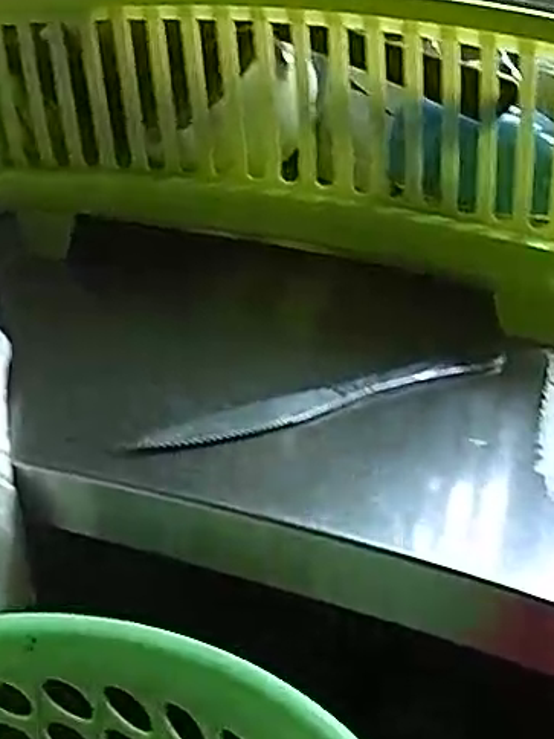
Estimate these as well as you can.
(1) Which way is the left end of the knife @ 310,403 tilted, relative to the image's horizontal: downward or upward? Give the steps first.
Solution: Ends: left 120,455; right 499,356
Result: Down
